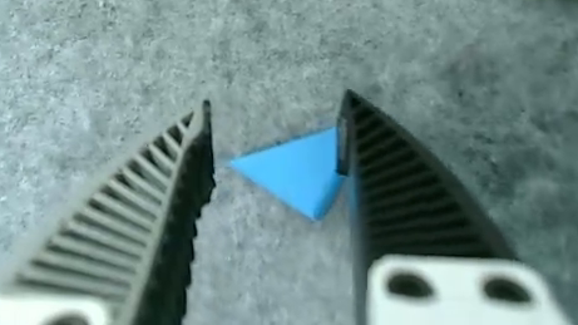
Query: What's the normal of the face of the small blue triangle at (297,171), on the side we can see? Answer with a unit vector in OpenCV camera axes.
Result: [-0.24, -0.07, -0.97]
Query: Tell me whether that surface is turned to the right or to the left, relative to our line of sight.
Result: left
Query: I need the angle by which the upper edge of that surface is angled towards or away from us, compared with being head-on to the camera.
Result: away by 3 deg
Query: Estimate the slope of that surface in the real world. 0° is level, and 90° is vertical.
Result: 1 deg
